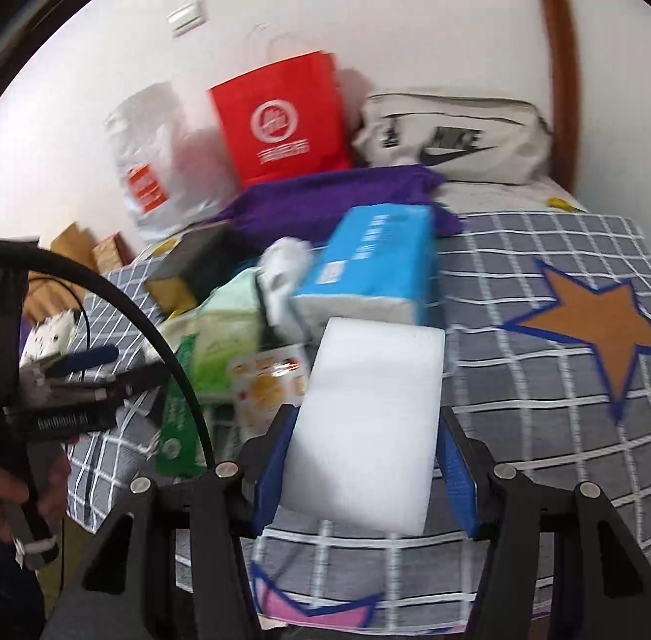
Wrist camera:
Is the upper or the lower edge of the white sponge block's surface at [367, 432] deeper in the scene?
the upper edge
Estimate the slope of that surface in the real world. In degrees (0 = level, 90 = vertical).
11°
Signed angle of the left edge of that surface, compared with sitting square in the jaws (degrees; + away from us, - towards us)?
2
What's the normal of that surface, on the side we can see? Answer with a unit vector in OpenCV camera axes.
[-0.14, -0.60, -0.79]
